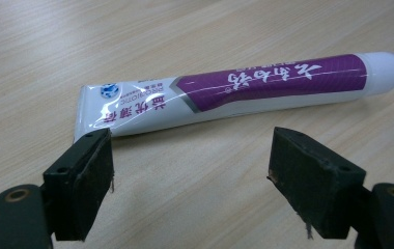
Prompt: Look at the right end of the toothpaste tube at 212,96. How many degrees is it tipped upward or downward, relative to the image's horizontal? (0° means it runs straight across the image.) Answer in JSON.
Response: {"direction": "up", "degrees": 8}

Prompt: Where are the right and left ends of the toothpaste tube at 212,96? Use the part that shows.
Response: 393,71 and 70,116

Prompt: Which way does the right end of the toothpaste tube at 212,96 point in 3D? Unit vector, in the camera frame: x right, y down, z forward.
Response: [0.99, -0.13, 0.04]

